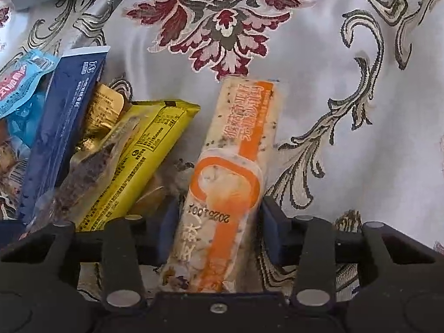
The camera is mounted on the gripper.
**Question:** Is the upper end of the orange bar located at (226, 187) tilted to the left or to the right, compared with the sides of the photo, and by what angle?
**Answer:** to the right by 15°

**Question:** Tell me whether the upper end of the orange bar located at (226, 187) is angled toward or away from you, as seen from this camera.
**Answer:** away from me

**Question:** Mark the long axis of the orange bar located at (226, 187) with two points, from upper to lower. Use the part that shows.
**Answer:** (254, 77) and (197, 296)

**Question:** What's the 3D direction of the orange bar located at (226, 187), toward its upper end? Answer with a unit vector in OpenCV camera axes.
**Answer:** [0.24, -0.89, 0.39]

